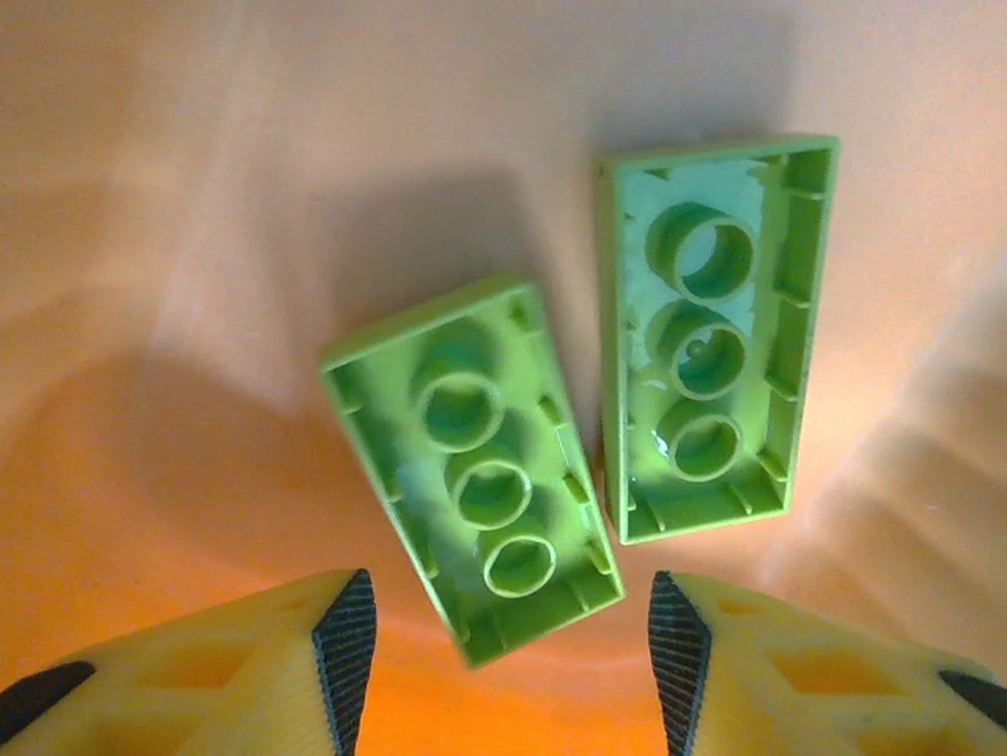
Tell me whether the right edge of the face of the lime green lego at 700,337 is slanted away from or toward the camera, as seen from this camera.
Away

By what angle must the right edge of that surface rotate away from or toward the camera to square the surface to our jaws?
Turn it toward the camera by 7°

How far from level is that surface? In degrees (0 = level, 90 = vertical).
2°

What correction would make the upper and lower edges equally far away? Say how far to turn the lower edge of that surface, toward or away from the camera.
Turn it toward the camera by 22°

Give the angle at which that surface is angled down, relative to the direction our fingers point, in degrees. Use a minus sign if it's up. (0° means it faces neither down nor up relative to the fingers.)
-3

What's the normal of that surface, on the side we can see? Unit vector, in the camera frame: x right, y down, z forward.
x=0.11, y=0.40, z=-0.91

